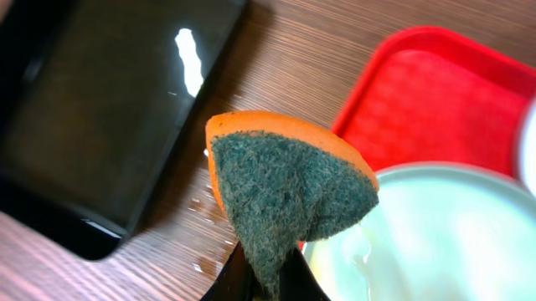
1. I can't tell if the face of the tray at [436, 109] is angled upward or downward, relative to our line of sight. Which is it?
up
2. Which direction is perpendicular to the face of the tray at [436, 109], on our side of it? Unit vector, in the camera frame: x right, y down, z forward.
x=-0.09, y=-0.10, z=-0.99
